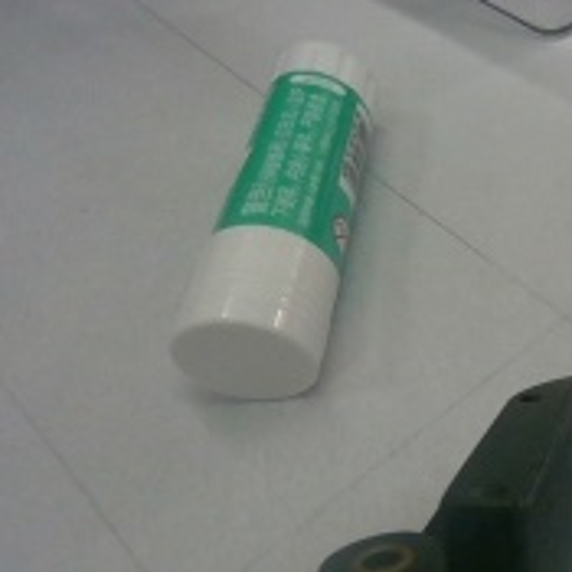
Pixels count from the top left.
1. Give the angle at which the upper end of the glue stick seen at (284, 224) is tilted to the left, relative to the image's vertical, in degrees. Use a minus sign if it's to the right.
-17
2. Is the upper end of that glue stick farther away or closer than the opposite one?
Farther away
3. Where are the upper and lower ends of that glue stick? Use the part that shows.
(339, 49) and (232, 395)
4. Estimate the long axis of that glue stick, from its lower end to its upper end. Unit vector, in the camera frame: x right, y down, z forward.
x=0.21, y=-0.75, z=0.63
